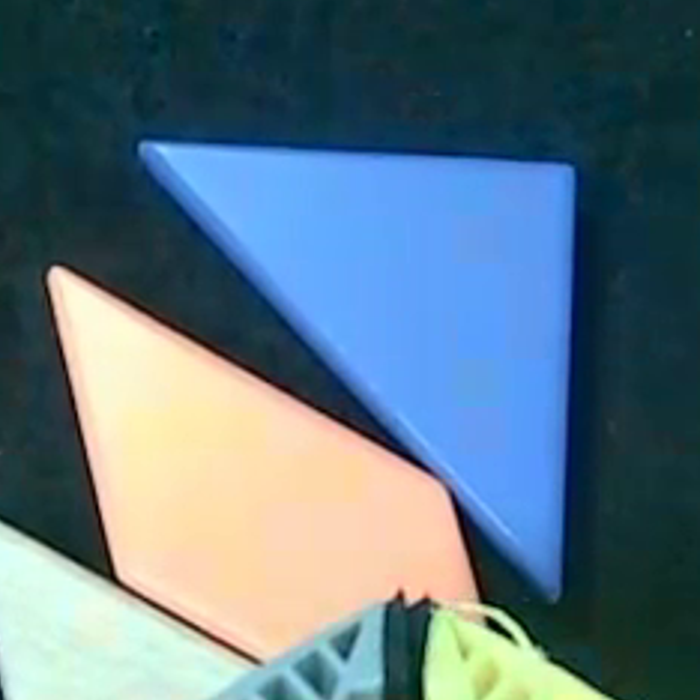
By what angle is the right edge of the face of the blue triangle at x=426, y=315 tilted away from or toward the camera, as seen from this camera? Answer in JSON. {"direction": "toward", "degrees": 1}
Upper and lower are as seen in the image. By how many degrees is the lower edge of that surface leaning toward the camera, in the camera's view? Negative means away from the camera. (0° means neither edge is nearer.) 15
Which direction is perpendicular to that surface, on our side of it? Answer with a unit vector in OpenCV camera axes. [-0.08, -0.24, -0.97]
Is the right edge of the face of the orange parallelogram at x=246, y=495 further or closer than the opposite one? Closer.
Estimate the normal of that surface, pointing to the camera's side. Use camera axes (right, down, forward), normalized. [-0.08, -0.20, -0.98]
